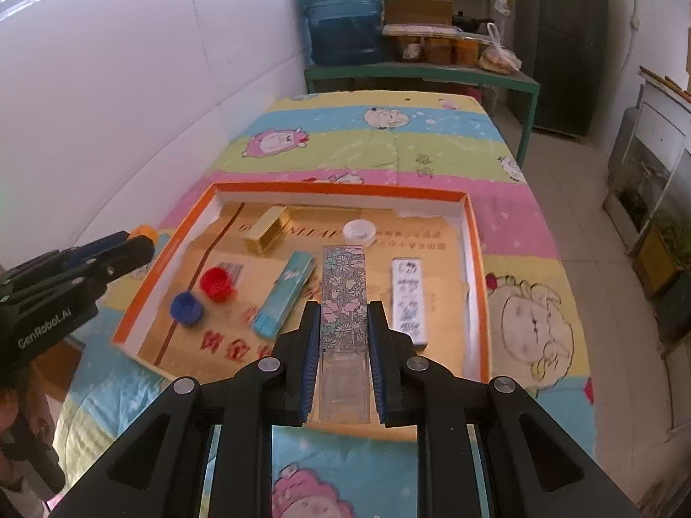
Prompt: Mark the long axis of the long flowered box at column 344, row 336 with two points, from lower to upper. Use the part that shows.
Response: column 345, row 424 and column 343, row 246

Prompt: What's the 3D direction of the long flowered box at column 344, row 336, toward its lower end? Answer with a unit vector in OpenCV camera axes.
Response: [0.01, 0.89, -0.45]

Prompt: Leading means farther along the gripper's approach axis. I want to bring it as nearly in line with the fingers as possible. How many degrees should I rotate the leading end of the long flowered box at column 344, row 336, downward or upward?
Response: turn it 44° down

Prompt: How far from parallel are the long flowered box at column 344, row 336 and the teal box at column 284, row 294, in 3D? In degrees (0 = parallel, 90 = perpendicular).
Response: 24°

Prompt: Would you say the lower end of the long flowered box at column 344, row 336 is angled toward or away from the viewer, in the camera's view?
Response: toward

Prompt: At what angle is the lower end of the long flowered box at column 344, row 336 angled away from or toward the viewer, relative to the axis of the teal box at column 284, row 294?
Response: 5° away

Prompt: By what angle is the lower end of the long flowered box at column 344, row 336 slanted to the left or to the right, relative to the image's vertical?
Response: 1° right

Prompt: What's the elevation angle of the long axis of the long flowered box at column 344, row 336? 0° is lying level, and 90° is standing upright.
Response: 13°

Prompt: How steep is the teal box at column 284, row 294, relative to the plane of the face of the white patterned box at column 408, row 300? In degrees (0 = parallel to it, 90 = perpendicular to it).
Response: 1°

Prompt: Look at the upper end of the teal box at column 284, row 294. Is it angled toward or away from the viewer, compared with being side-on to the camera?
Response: away

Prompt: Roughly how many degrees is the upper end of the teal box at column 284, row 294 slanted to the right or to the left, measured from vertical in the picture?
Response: 29° right

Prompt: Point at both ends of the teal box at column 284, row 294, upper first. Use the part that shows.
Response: column 308, row 251 and column 260, row 336

